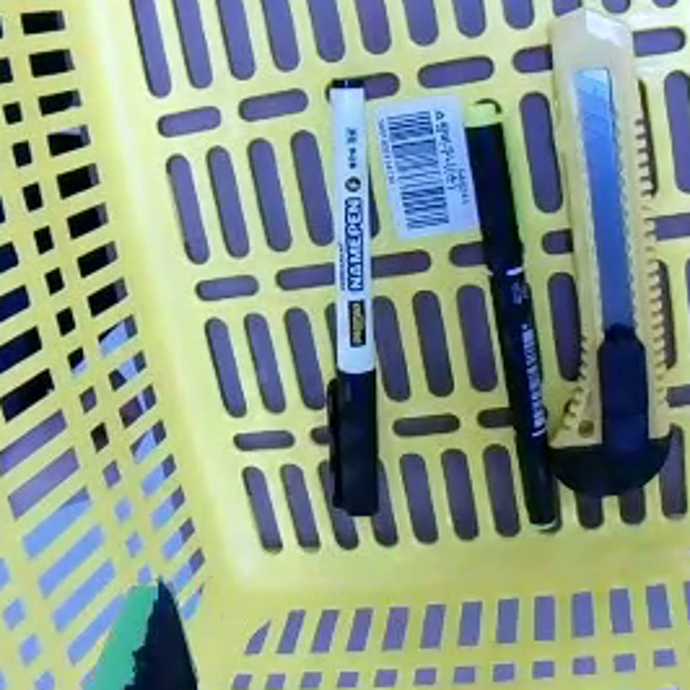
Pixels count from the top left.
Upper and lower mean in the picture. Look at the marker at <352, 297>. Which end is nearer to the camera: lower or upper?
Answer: the upper end
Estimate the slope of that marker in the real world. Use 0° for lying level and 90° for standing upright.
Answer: 4°
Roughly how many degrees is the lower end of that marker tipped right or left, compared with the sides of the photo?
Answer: right by 1°
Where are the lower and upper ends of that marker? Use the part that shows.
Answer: <357, 515> and <349, 79>
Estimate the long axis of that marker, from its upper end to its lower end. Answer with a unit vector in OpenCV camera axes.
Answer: [0.02, 0.96, 0.27]
